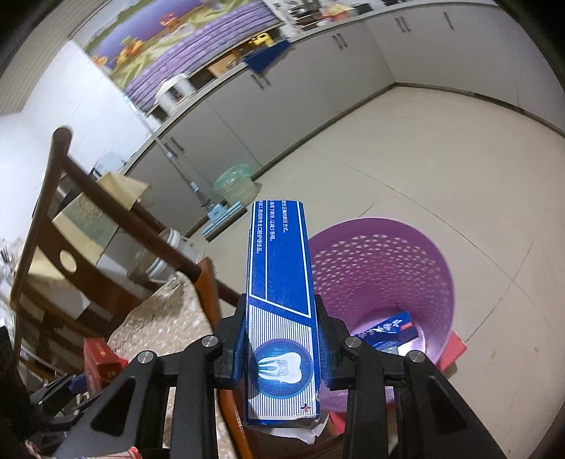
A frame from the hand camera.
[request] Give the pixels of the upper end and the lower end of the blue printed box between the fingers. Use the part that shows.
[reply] [280, 200] and [279, 425]
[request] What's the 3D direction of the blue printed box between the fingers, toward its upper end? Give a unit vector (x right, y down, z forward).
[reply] [0.00, -0.77, 0.64]
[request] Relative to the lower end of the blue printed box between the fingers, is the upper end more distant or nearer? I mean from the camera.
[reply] more distant
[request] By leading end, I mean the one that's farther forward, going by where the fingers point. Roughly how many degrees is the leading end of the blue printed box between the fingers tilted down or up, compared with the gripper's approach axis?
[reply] up by 39°
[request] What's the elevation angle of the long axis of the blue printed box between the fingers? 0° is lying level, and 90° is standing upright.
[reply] 5°
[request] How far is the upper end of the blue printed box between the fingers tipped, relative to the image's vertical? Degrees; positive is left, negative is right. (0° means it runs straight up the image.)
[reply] 0
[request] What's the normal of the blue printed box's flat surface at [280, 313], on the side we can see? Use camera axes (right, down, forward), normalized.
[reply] [0.00, -0.64, -0.77]
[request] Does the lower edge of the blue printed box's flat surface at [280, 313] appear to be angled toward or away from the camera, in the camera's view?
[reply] toward the camera
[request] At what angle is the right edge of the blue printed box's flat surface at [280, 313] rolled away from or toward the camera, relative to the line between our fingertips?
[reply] toward the camera by 1°
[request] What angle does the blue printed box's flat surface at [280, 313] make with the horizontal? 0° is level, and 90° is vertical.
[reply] 32°
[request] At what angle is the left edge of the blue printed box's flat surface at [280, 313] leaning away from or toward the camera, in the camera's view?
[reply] 0°
